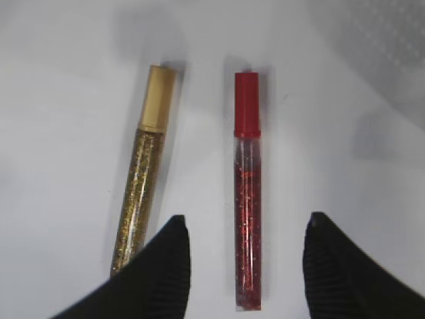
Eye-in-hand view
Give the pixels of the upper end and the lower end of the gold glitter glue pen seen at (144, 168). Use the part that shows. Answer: (164, 67) and (122, 276)
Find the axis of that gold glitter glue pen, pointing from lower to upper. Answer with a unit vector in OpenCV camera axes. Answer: [0.22, -0.95, -0.22]
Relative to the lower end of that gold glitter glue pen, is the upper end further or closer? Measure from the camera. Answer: closer
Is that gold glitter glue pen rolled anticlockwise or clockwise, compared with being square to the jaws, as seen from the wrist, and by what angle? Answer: clockwise by 14 degrees
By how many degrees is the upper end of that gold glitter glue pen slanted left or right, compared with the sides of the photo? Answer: right by 11 degrees
